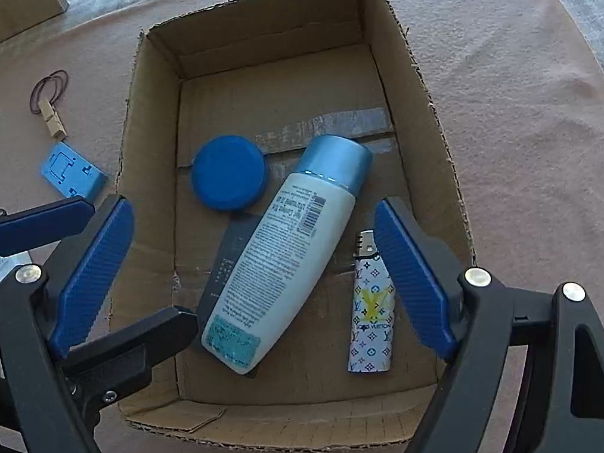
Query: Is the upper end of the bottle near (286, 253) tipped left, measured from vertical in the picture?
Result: no
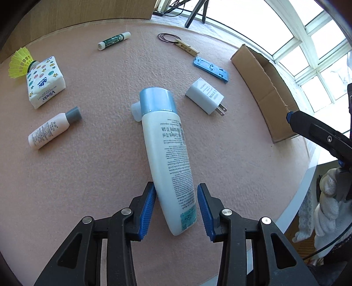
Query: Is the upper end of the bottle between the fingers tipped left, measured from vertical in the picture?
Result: yes
